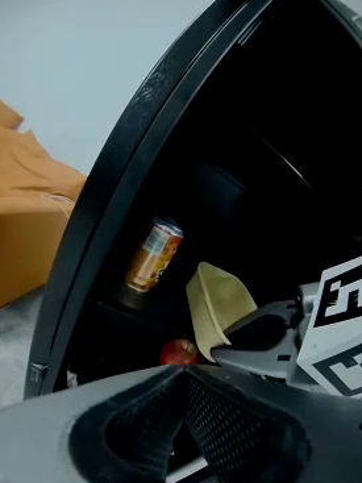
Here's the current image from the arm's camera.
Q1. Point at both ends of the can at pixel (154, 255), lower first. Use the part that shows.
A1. (134, 289) and (174, 222)

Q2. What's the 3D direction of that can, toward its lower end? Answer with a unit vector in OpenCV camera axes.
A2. x=-0.52, y=0.84, z=0.16

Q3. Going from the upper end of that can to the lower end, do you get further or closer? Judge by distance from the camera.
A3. further

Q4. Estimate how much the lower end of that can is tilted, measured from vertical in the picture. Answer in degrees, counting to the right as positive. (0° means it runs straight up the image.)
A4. -30

